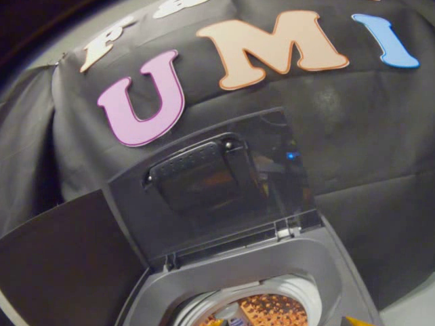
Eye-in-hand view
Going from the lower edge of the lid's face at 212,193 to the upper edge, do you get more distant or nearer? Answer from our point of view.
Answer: Nearer
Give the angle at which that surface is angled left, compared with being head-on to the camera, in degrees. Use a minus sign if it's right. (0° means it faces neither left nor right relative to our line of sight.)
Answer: 15
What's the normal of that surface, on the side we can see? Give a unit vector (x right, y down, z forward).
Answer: (-0.23, 0.09, -0.97)
